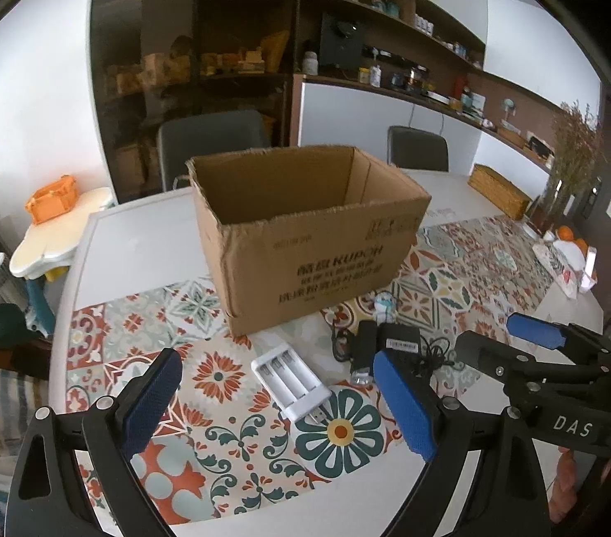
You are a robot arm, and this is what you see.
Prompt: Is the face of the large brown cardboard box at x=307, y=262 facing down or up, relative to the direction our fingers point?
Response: Down.

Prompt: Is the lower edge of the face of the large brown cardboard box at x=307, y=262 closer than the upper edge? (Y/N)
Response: N

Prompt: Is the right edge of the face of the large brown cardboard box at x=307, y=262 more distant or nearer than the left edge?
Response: More distant.

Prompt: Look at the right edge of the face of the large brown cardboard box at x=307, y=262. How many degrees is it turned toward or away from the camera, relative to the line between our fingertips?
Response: Away from the camera by 22°.

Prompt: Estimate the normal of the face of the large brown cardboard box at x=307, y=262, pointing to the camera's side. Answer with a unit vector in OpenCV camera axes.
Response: [0.44, 0.68, -0.58]

